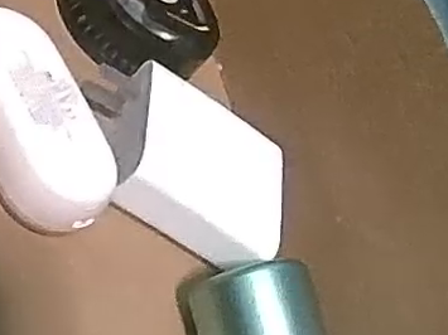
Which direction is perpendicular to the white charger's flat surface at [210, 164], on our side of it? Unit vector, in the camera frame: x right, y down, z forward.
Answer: x=0.61, y=-0.33, z=-0.72
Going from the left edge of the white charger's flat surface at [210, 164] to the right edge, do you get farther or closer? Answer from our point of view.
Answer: Farther
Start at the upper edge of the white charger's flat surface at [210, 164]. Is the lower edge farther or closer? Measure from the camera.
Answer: Closer
